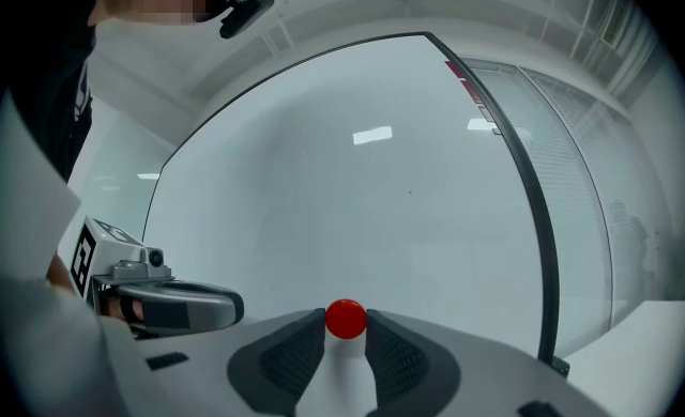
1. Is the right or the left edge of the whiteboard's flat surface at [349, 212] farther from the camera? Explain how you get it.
Normal (right, down, forward): (-0.33, -0.33, -0.89)
Result: the left edge
